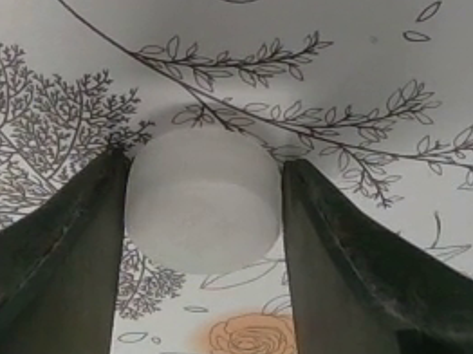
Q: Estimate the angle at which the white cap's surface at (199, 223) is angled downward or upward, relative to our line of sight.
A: Downward by 40°
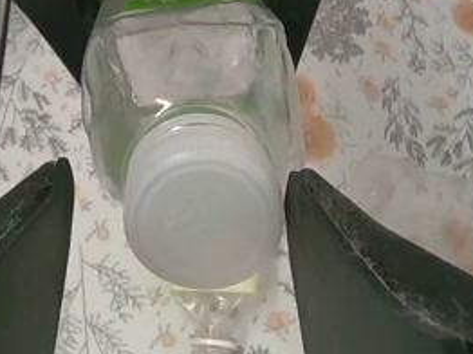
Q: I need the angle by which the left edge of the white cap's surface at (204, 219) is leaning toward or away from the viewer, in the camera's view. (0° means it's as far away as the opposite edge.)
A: Toward the viewer by 4°
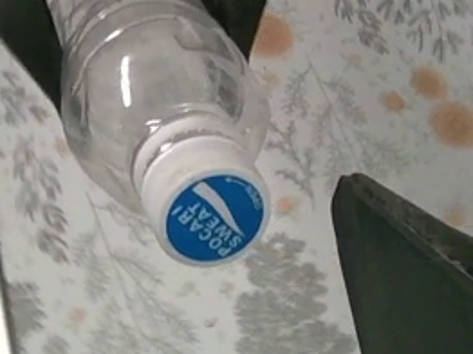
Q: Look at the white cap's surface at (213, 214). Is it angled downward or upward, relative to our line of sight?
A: Downward
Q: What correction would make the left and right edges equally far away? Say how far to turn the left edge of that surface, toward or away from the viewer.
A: Turn it away from the viewer by 19°
